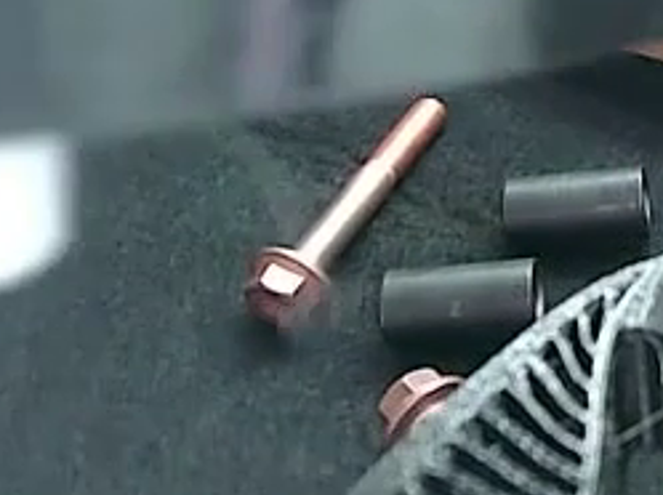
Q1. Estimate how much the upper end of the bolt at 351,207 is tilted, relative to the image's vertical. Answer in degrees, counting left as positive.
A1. -39

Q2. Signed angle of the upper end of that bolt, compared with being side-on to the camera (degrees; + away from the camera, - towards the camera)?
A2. 37

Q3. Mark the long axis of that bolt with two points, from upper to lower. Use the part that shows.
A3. 438,101 and 259,319

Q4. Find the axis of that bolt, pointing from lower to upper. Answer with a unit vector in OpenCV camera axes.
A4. (0.49, -0.67, 0.56)

